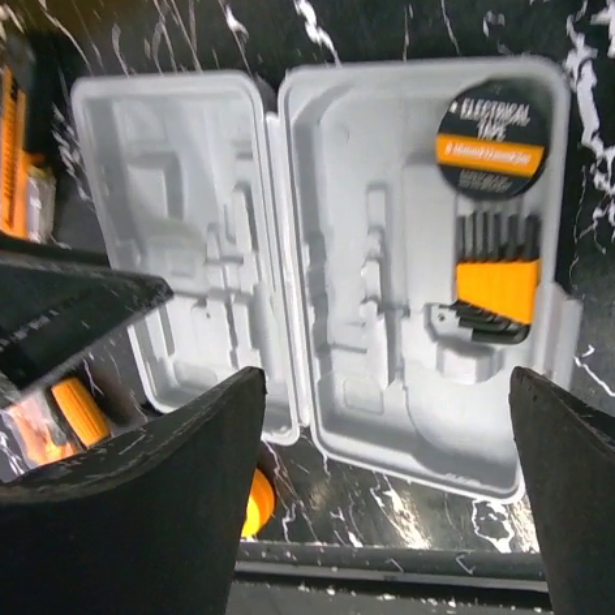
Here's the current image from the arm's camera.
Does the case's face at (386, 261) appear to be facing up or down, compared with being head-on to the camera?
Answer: Down
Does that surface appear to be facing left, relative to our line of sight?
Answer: Yes
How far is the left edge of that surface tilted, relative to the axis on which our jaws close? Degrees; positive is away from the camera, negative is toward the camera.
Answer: 21
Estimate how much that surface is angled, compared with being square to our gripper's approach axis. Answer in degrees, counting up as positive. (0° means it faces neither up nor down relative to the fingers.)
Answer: 25
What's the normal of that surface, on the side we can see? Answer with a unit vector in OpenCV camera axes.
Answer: [-0.49, 0.37, -0.79]
